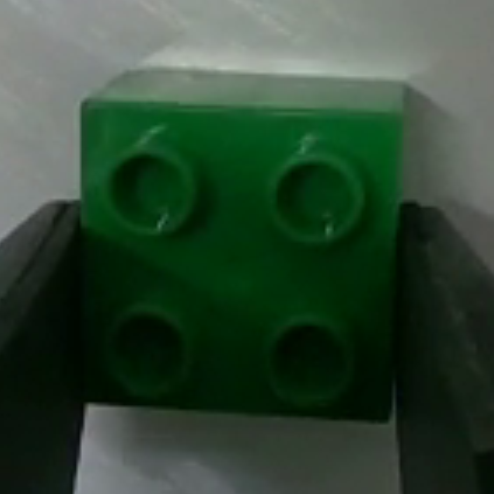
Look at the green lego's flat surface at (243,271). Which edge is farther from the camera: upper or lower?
Lower.

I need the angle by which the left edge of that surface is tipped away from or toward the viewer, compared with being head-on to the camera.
6° away.

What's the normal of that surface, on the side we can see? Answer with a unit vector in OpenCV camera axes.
x=-0.10, y=0.28, z=-0.95

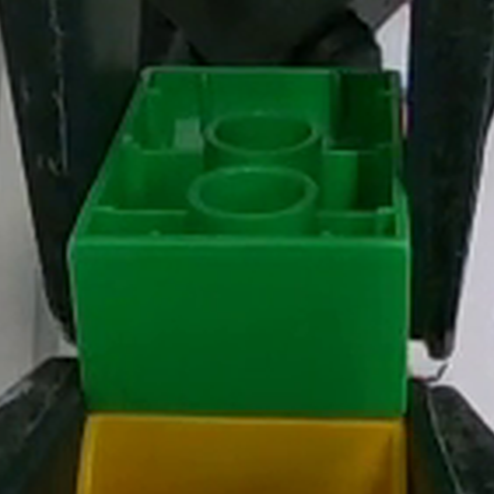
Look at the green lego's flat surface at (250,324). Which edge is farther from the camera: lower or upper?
Lower.

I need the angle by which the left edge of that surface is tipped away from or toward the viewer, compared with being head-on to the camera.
7° away.

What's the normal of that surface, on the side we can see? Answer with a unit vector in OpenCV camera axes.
x=-0.10, y=0.48, z=-0.87

